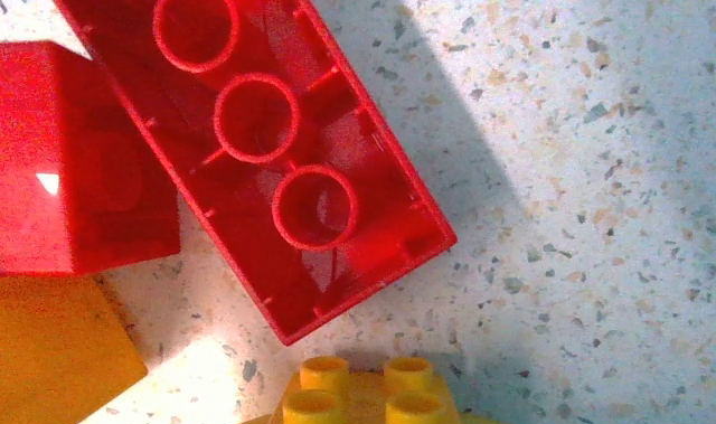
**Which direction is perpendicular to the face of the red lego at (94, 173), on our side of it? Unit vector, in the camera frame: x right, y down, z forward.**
[0.99, -0.01, -0.13]

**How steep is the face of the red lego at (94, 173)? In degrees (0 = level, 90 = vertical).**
87°.

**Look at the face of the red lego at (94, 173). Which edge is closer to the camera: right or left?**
Left.

